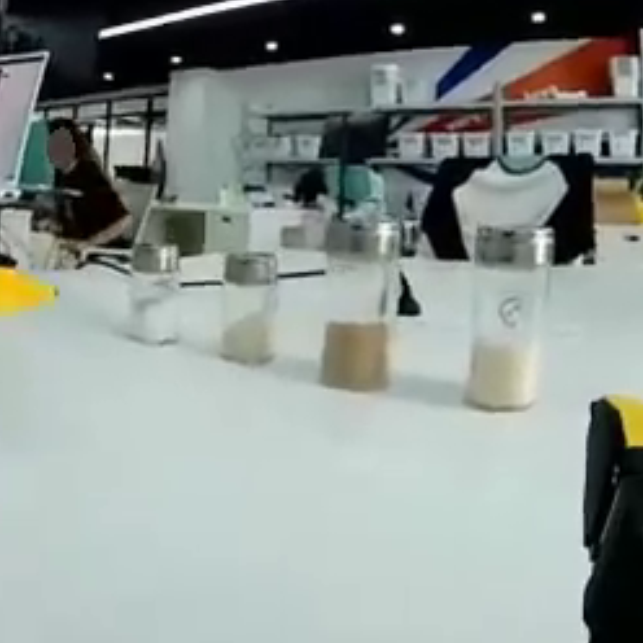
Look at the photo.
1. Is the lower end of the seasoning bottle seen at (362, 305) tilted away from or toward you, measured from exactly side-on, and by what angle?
Away by 11 deg
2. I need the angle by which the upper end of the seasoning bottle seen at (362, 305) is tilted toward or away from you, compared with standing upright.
Away by 1 deg
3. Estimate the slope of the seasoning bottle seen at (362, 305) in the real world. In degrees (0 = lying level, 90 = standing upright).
86 deg
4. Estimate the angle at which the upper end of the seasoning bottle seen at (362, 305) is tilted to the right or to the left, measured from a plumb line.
Right by 4 deg
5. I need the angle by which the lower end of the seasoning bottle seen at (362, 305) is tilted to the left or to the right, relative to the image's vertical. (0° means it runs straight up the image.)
Left by 6 deg
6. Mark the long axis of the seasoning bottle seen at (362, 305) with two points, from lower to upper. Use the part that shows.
(352, 390) and (370, 220)
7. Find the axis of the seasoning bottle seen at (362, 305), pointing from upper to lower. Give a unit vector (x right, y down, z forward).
(-0.09, 0.97, 0.22)
